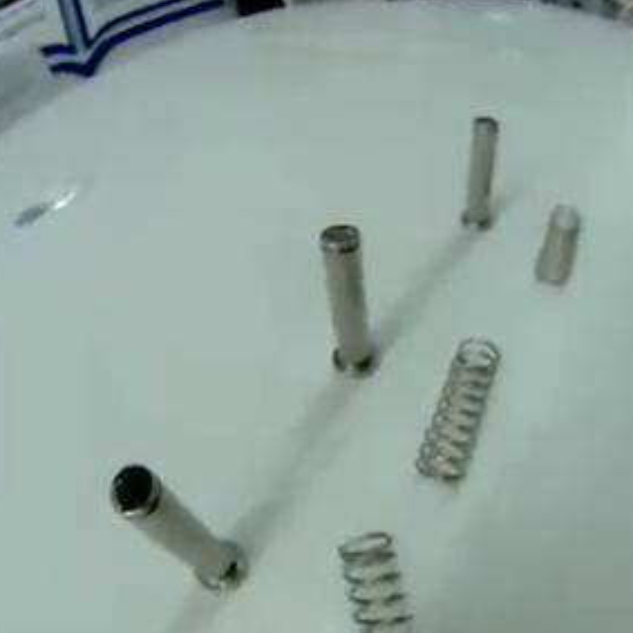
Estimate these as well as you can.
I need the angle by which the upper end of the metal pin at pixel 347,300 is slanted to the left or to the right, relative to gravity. 0°.
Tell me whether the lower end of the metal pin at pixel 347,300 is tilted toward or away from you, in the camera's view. Away.
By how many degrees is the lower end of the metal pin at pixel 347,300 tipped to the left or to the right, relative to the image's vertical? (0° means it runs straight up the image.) 6° right.
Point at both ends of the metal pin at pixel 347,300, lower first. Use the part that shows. 356,375 and 339,225
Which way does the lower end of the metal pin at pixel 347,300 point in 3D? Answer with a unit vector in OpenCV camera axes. [0.14, 0.70, 0.70]
